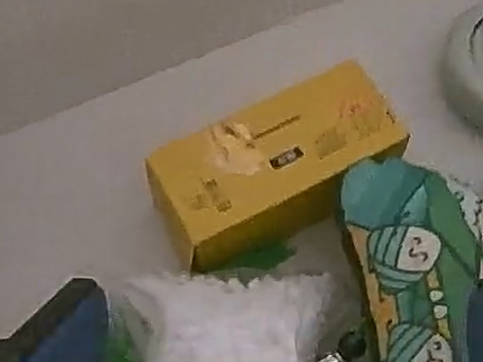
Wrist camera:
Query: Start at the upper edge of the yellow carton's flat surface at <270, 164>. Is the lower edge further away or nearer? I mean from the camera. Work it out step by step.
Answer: Normal (right, down, forward): [0.00, -0.43, -0.90]
Result: nearer
